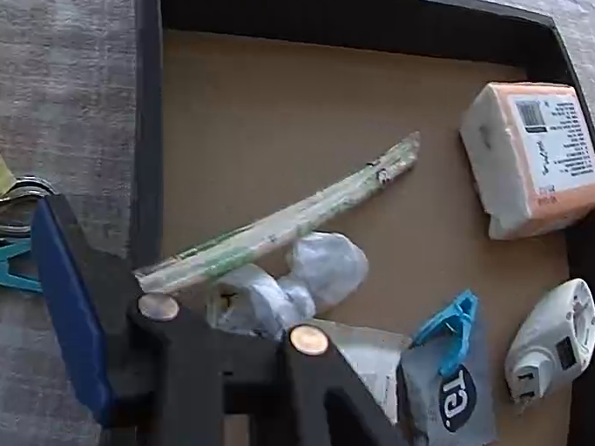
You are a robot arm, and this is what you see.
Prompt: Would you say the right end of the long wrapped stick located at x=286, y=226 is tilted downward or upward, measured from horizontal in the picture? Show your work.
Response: Ends: right x=424, y=144; left x=139, y=291
Result: up

